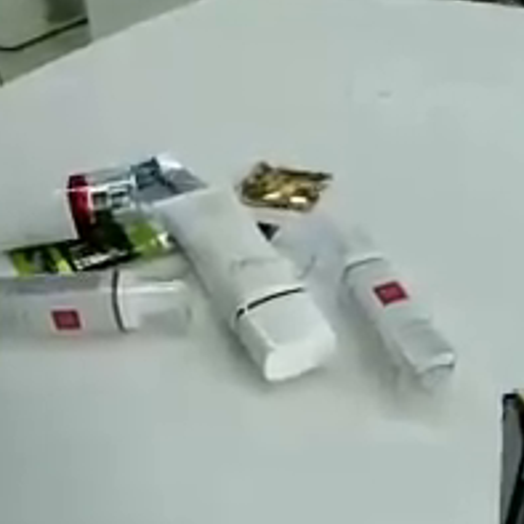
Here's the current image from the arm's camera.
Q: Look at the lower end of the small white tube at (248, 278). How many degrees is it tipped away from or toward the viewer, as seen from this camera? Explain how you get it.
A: Ends: lower (311, 372); upper (185, 184)
Axis, upper to lower (right, down, forward): (0.37, 0.50, -0.78)
Result: 54° toward
